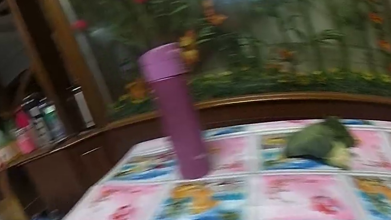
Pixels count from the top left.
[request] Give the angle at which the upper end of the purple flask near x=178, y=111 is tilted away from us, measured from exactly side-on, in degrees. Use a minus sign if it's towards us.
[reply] -11
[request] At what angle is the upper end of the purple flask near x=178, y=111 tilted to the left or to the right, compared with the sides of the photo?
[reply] 19 deg left
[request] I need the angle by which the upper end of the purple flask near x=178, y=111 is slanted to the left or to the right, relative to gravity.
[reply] 2 deg left
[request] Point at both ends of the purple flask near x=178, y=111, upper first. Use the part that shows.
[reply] x=154, y=47 and x=198, y=178
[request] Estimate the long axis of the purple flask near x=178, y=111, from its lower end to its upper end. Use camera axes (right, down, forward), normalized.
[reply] (-0.25, -0.95, -0.20)
